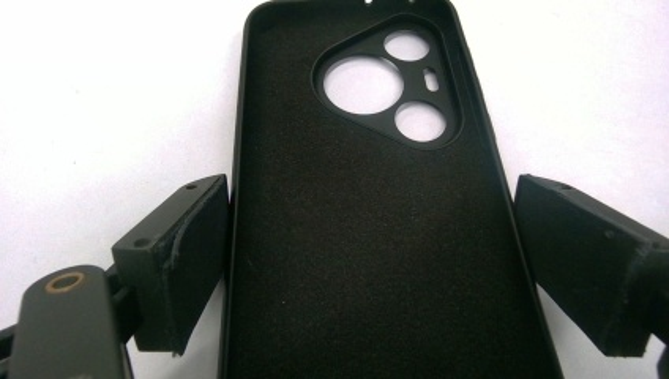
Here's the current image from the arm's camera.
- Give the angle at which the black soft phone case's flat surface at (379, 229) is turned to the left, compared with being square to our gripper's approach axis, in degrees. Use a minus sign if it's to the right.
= 2
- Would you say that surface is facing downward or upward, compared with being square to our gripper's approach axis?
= Up.
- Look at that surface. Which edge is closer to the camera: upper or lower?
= Lower.
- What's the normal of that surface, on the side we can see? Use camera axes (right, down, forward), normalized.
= x=-0.02, y=-0.44, z=-0.90
